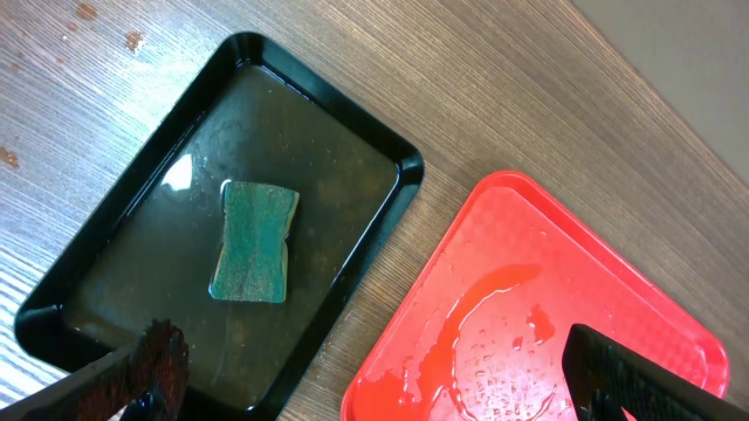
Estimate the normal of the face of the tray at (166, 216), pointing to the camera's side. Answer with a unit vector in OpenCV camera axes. [0.27, -0.02, -0.96]
